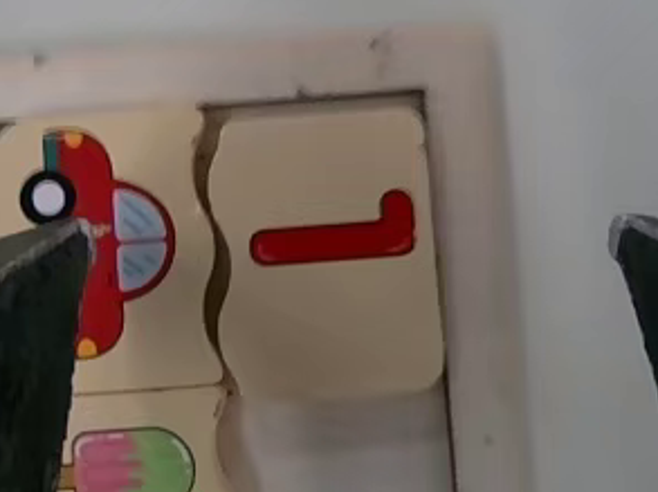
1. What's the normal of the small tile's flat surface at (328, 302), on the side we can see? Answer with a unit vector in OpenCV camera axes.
(0.06, 0.01, -1.00)
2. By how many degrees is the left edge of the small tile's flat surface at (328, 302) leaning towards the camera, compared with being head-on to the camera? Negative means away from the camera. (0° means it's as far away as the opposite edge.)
3
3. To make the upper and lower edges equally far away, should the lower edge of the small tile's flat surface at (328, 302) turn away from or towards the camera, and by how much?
Turn it 4 deg towards the camera
